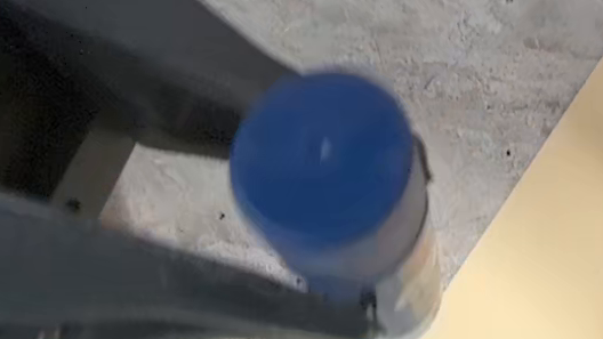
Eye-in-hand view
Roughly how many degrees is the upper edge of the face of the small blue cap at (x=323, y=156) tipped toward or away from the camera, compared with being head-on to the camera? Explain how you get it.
Normal (right, down, forward): x=-0.24, y=-0.22, z=-0.94
Result: away by 14°
